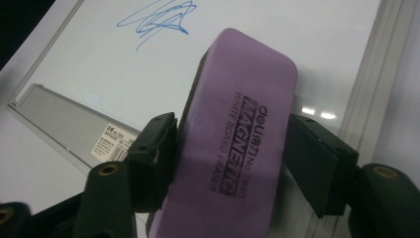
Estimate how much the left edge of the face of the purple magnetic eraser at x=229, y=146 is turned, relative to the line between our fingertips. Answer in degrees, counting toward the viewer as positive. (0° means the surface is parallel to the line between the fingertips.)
14
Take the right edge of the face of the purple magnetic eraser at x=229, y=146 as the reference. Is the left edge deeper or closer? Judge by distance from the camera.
Closer.
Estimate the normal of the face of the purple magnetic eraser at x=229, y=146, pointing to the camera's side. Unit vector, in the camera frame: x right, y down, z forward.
[0.24, -0.20, -0.95]
